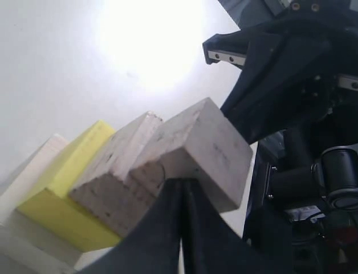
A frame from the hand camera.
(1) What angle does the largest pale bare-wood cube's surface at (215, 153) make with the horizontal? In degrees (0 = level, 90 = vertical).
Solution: 1 degree
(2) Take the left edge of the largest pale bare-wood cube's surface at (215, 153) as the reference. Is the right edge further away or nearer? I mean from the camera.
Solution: further away
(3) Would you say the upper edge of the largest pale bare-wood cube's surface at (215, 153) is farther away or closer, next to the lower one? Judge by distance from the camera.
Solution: farther away
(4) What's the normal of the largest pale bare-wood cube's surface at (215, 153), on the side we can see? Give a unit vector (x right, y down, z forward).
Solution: x=0.66, y=-0.35, z=-0.66
